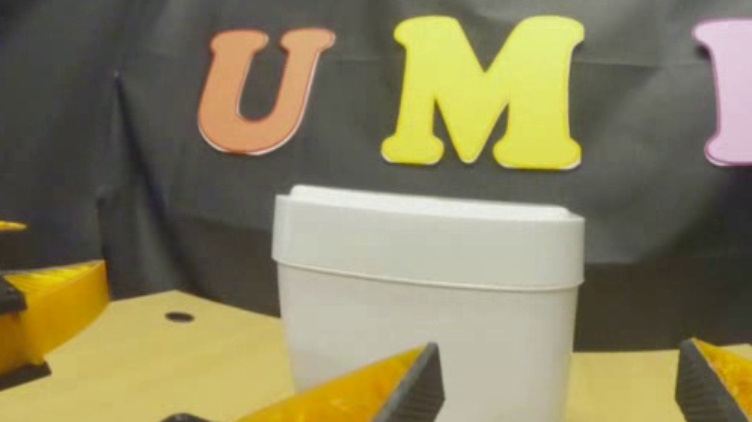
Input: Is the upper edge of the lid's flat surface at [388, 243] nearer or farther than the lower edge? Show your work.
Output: Normal (right, down, forward): [-0.28, 0.10, -0.96]
Result: Nearer.
